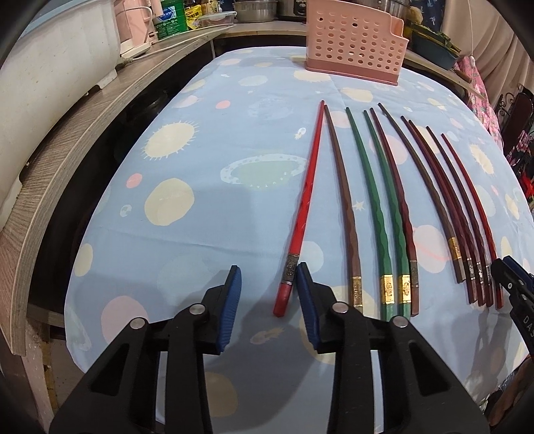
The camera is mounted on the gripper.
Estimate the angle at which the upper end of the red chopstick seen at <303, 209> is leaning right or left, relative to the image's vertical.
right by 12°
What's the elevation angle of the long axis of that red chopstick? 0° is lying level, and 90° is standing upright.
0°
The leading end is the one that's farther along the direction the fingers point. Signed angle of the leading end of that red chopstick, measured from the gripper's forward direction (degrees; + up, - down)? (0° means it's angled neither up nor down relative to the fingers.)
46
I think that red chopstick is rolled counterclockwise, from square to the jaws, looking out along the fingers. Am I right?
no
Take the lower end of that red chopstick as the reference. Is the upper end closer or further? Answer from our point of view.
further
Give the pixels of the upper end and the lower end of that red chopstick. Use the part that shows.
<322, 100> and <278, 316>
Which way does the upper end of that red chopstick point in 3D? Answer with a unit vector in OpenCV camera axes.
x=0.26, y=-0.85, z=0.47
